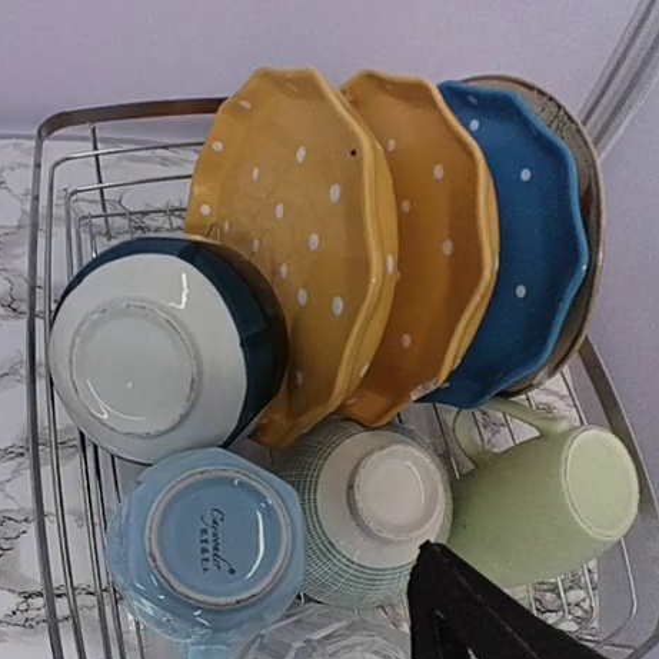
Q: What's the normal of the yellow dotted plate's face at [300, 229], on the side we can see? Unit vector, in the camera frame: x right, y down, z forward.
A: (-0.80, 0.01, -0.59)
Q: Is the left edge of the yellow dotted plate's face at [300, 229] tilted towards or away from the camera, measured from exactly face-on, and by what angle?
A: away by 57 deg
